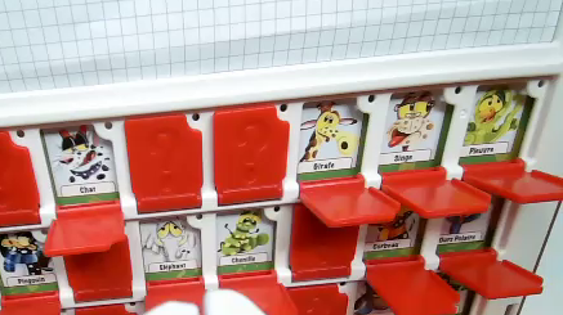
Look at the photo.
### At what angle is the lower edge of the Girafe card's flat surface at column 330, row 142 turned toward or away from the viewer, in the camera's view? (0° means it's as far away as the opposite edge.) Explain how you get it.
Normal (right, down, forward): [0.28, 0.32, -0.91]
Result: Away by 18 degrees

